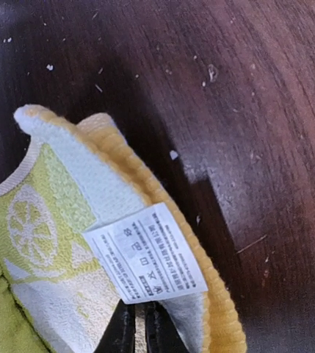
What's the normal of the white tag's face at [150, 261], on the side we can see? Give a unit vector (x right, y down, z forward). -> (-0.36, 0.18, -0.91)
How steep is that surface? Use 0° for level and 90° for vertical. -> 8 degrees.
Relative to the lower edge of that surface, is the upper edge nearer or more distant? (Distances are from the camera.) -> Nearer.
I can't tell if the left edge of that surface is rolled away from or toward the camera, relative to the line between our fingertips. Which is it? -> Away.
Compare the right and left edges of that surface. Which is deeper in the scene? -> Left.
